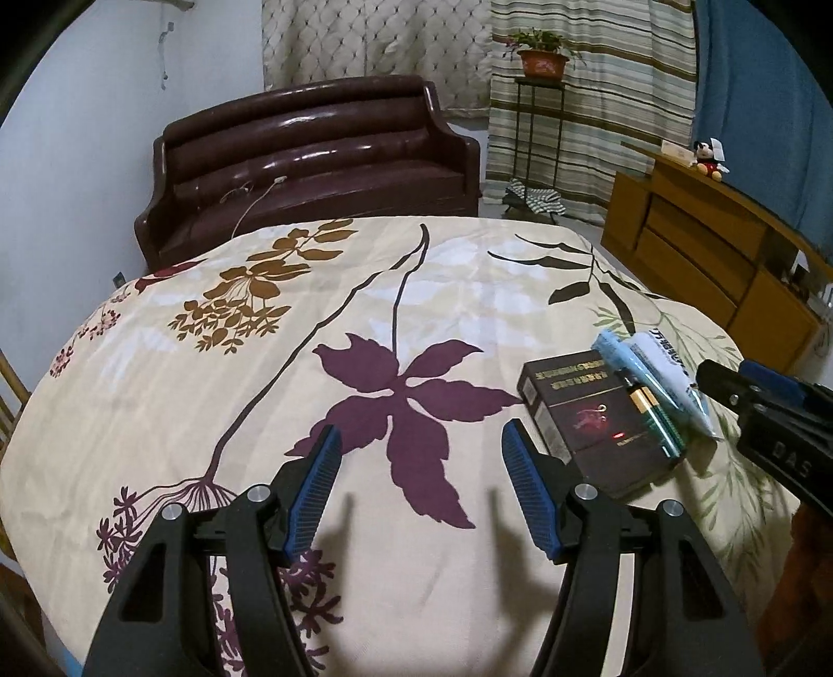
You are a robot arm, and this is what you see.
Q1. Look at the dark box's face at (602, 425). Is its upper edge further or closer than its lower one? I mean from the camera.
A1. further

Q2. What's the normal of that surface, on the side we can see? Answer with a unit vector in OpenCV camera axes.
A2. x=-0.02, y=-0.74, z=-0.67

